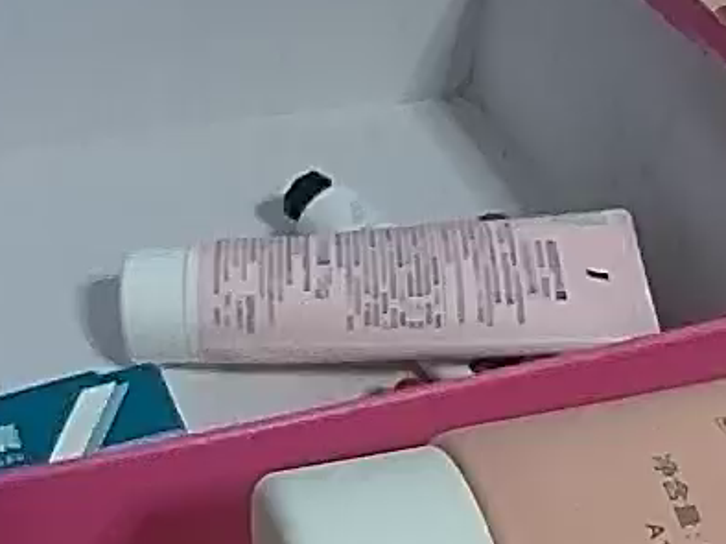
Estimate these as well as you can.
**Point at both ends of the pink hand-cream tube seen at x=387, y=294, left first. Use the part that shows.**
x=121, y=318 and x=653, y=272

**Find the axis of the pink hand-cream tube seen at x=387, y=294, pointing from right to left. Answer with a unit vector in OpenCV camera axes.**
(-0.99, 0.08, -0.10)

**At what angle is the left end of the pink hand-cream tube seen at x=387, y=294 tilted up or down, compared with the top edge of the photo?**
5° down

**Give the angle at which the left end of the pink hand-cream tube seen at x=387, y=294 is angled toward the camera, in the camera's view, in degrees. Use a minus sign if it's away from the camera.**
7

